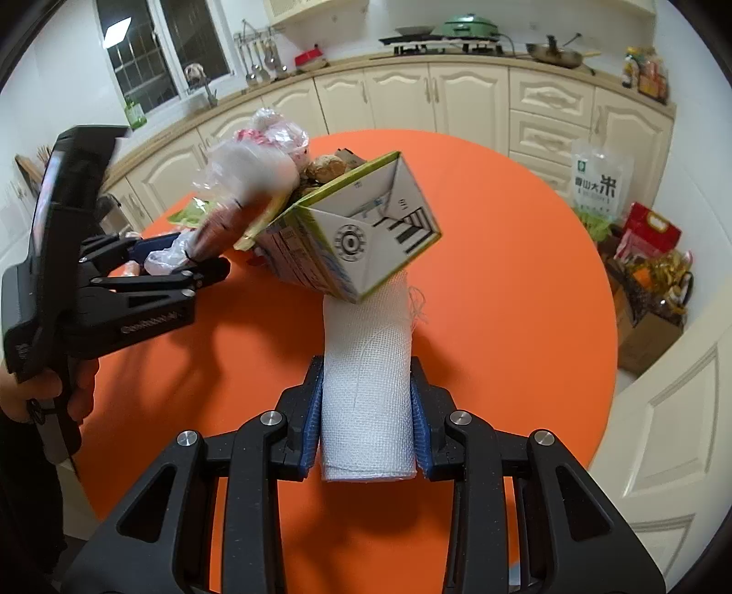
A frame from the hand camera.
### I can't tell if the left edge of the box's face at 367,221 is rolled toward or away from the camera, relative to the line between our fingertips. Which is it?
Toward the camera

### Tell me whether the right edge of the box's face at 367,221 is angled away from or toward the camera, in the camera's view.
Away from the camera

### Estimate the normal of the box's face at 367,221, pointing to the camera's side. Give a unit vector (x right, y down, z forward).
[0.55, 0.19, -0.81]

